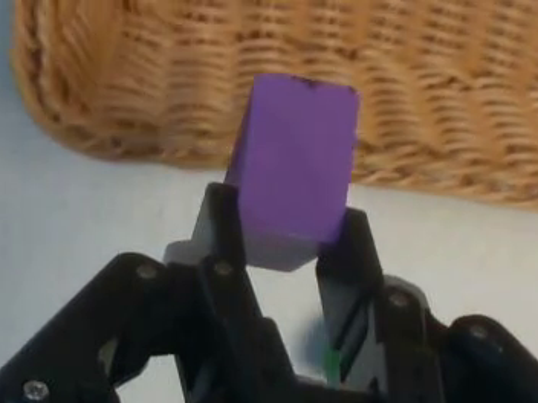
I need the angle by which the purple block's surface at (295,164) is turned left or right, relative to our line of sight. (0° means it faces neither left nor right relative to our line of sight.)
right by 17°

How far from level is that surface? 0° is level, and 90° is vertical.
48°

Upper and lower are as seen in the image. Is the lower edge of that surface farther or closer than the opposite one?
closer

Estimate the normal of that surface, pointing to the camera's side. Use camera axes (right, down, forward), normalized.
[0.24, -0.38, -0.89]

